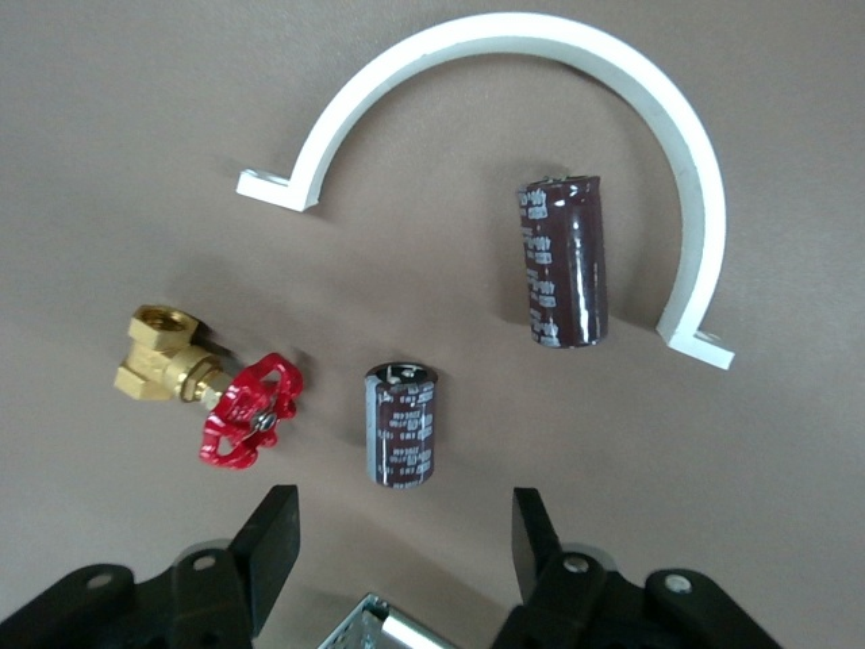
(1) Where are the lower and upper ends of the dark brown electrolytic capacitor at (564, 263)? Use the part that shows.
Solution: (571, 347) and (557, 177)
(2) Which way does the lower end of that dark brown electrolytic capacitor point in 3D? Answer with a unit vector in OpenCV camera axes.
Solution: x=0.14, y=0.96, z=0.25
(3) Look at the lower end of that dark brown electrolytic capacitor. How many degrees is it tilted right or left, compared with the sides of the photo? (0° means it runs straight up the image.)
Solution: 4 degrees right
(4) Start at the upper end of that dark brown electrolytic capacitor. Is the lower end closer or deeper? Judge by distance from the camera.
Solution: deeper
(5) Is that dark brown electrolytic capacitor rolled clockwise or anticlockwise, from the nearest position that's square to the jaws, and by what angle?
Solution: 7 degrees anticlockwise
